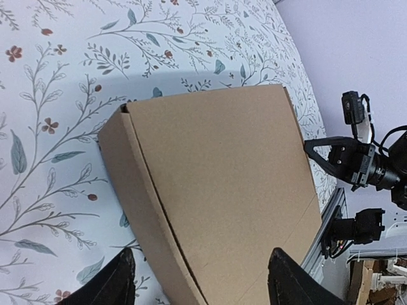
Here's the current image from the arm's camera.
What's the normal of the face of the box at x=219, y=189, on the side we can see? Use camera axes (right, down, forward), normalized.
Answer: [0.66, -0.20, -0.73]
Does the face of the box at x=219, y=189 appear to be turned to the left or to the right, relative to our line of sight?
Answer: Right
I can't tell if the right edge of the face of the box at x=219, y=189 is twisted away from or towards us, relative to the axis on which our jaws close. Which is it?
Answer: Away
